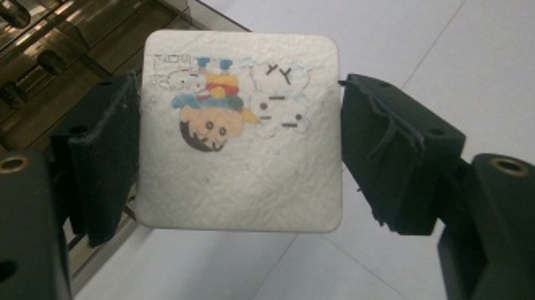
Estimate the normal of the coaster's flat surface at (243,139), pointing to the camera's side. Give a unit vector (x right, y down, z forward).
x=0.14, y=-0.13, z=-0.98
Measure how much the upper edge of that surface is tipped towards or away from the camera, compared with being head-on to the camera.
9° away
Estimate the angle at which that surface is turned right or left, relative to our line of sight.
4° right
